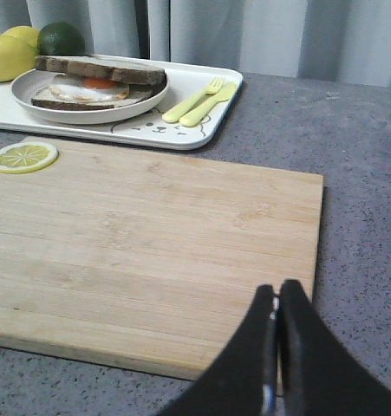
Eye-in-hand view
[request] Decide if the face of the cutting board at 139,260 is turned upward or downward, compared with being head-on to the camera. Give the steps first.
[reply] Normal (right, down, forward): x=-0.05, y=-0.80, z=-0.60
Result: up
